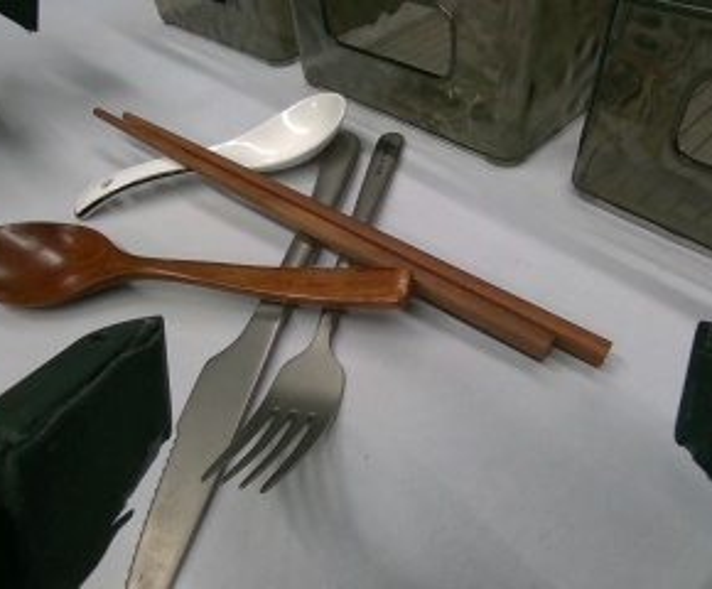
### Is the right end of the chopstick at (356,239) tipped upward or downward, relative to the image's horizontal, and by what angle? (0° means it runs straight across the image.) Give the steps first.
Ends: right (599,365); left (96,106)
Result: 27° down

